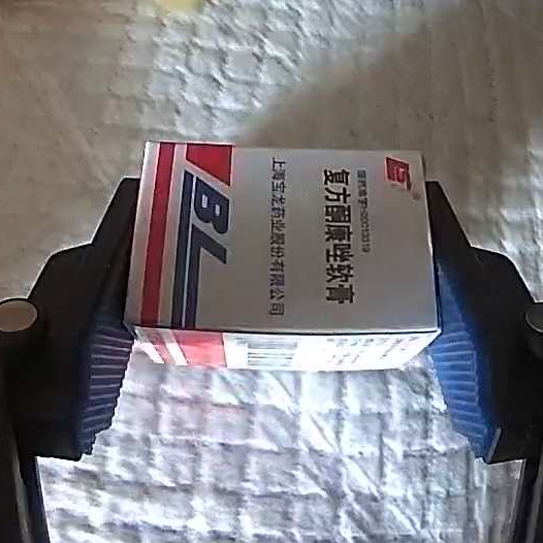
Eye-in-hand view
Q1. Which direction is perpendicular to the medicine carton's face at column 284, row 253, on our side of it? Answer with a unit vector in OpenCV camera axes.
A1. [0.05, -0.28, -0.96]

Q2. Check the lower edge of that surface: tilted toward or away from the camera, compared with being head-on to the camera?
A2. Toward.

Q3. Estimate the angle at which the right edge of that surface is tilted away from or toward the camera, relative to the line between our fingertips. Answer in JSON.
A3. {"direction": "away", "degrees": 2}

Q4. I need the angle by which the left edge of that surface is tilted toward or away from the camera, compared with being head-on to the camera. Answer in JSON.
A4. {"direction": "toward", "degrees": 4}

